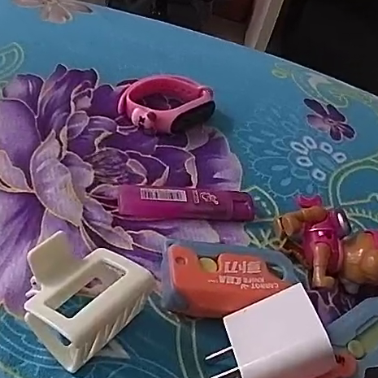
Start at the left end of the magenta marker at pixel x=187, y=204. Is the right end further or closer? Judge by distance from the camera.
further
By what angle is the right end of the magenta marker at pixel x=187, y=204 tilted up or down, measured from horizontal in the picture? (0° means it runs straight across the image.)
down by 3°
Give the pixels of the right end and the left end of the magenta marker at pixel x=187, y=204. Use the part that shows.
x=255, y=208 and x=118, y=202
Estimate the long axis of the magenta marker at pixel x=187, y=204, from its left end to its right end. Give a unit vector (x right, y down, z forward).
(0.97, 0.05, 0.25)
